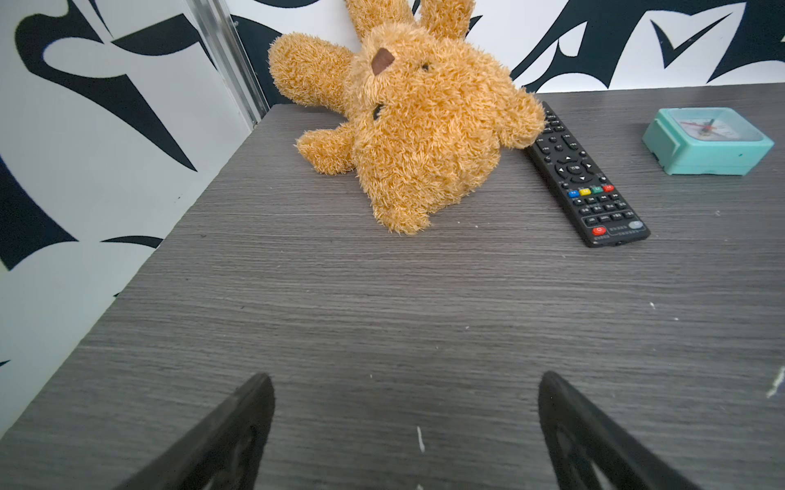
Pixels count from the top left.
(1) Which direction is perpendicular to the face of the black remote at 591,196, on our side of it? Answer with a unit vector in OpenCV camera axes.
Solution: x=-0.11, y=-0.56, z=-0.82
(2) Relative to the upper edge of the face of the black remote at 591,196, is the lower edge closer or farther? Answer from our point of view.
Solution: Closer.
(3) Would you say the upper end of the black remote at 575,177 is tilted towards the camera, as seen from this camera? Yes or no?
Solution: No.
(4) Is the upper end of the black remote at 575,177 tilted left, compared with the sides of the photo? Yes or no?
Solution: Yes.
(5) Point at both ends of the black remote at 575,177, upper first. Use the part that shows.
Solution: 532,111 and 622,249
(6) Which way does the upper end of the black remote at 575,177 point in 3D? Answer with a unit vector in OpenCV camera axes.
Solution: x=-0.07, y=-0.82, z=0.57
